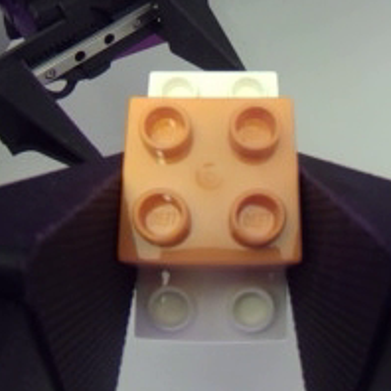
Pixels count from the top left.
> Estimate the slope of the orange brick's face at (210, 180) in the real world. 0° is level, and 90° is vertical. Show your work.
Normal (right, down, forward): x=-0.10, y=-0.03, z=-1.00
Up: x=-0.32, y=-0.66, z=-0.68
Result: 43 degrees
